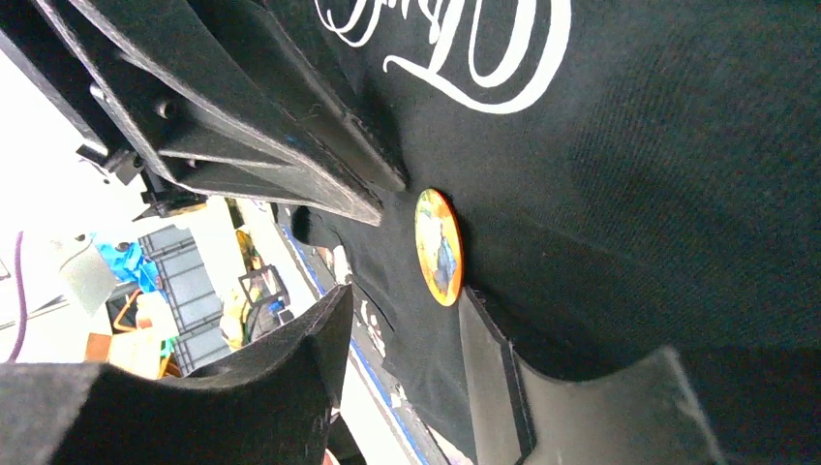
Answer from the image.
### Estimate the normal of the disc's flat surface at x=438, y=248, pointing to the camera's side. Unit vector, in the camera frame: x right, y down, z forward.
[-0.89, 0.24, -0.38]

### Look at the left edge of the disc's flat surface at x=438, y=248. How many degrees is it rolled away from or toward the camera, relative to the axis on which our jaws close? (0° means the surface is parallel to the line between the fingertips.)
64° away from the camera

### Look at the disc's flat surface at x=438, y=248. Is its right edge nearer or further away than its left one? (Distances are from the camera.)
Nearer

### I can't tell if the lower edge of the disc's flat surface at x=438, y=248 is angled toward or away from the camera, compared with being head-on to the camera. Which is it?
Away from the camera

